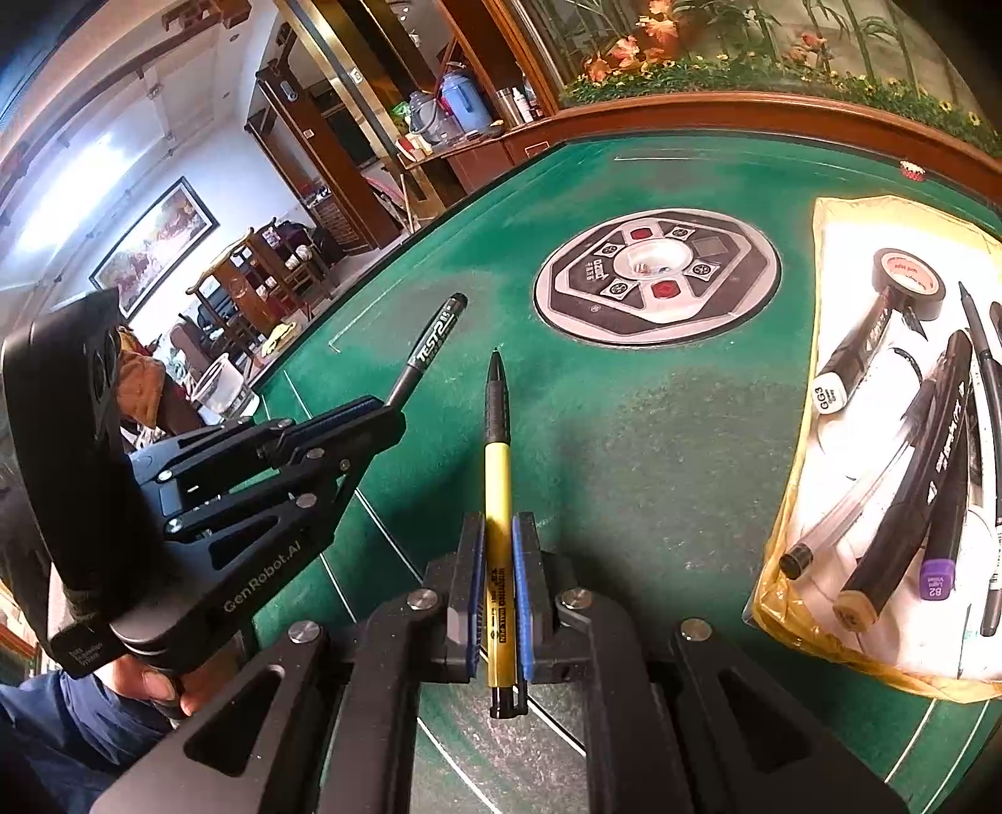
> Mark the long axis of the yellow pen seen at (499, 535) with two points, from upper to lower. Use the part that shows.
(495, 349) and (503, 718)
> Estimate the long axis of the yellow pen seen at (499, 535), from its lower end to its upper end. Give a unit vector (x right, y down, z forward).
(-0.02, -0.82, 0.57)
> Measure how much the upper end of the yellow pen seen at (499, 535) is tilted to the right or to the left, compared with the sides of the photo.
1° to the left
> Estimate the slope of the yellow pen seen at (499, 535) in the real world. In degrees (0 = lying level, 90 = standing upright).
8°
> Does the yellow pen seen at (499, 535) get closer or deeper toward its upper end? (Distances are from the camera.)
deeper
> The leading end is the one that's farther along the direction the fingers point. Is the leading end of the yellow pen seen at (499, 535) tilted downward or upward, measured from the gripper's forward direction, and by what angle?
43° upward
